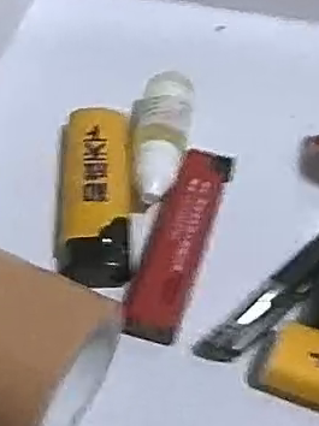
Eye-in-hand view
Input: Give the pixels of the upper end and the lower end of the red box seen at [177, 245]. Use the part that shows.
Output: [212, 151] and [140, 338]
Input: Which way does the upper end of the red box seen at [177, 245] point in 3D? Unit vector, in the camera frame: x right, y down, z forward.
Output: (0.30, -0.74, 0.60)
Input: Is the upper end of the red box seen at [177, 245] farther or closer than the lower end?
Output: farther
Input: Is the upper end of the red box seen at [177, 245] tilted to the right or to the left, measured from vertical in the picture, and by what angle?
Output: 21 deg right
